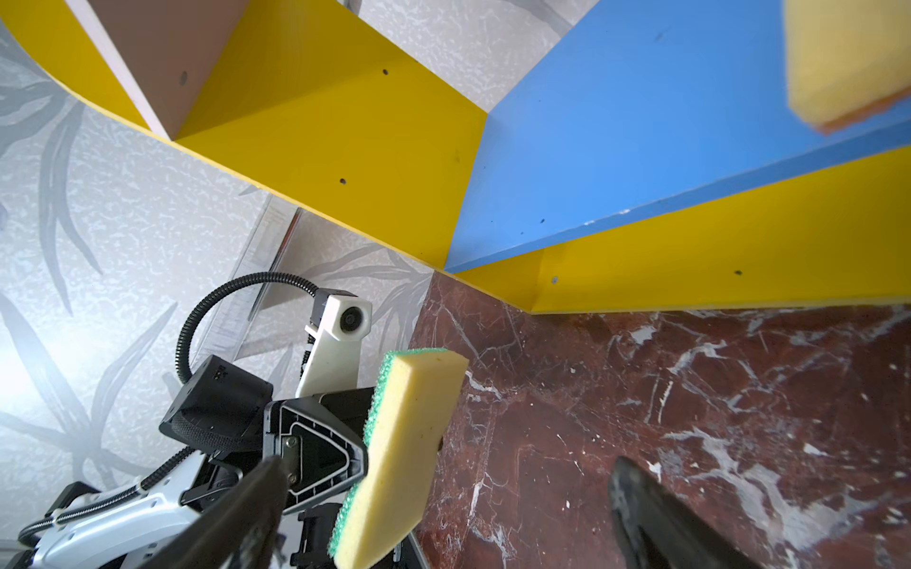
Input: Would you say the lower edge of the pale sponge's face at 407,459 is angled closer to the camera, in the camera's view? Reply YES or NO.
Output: NO
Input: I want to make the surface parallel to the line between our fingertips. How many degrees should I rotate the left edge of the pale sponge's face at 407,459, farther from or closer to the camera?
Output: Turn it 46 deg farther from the camera
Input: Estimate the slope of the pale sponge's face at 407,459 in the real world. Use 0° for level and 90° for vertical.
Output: 62 deg
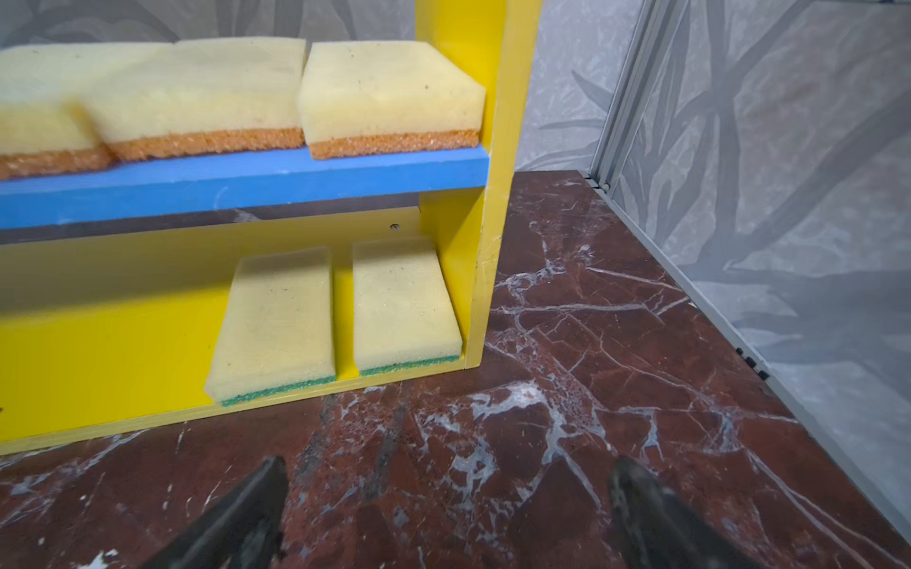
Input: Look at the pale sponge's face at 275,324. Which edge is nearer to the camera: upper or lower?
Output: Lower
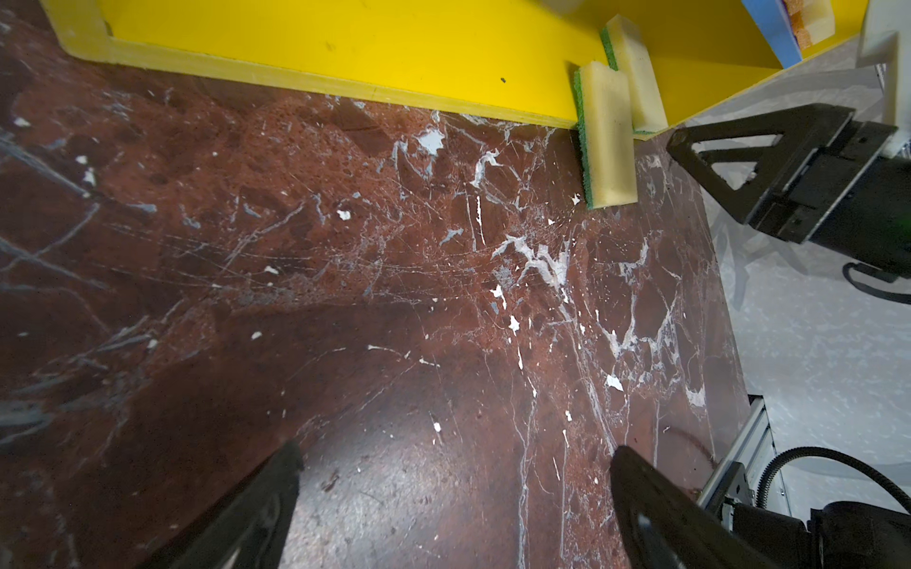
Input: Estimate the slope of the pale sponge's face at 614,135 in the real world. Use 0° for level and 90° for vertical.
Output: 9 deg
